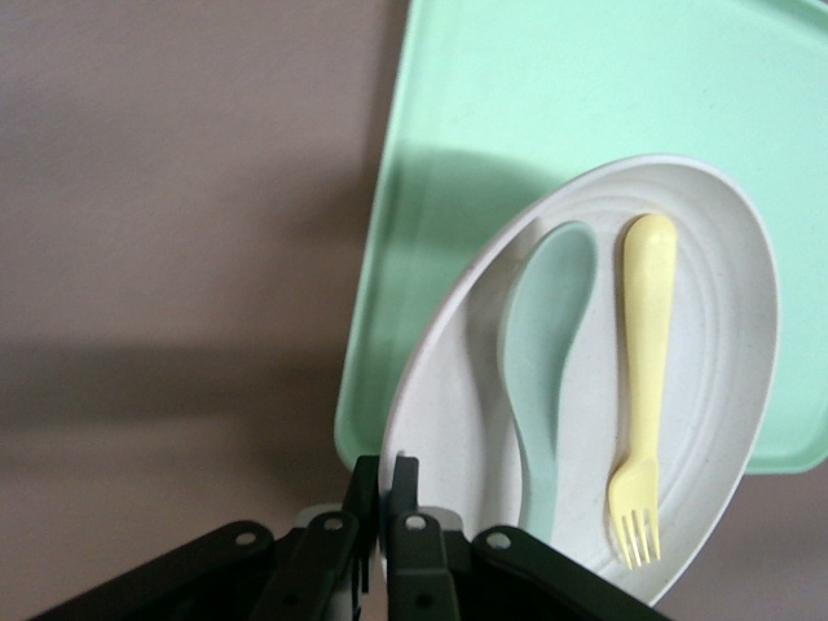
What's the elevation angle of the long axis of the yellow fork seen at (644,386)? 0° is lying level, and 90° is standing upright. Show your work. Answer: Ends: lower (630,568); upper (656,213)
Axis, upper to lower (right, down, forward): (0.08, 0.95, 0.29)
Up: (0.31, 0.30, -0.90)
Result: 2°
